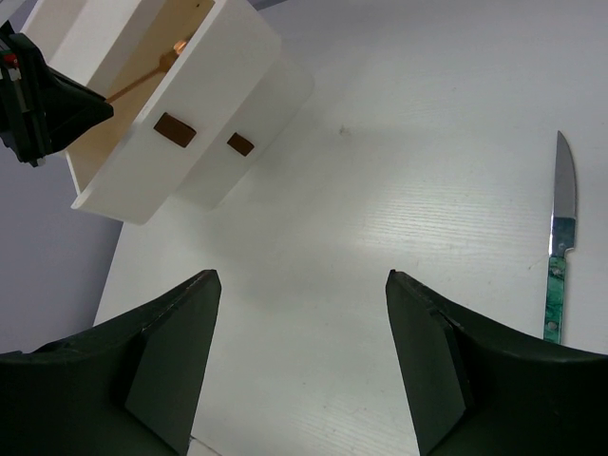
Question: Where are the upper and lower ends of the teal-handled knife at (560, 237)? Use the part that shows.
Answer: (569, 131) and (551, 341)

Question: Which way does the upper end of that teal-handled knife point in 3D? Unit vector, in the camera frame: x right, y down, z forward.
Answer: x=0.22, y=-0.96, z=0.19

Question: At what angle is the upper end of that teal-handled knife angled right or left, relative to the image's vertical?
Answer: 5° right.

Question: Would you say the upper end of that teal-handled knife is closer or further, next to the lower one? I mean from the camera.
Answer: Further.

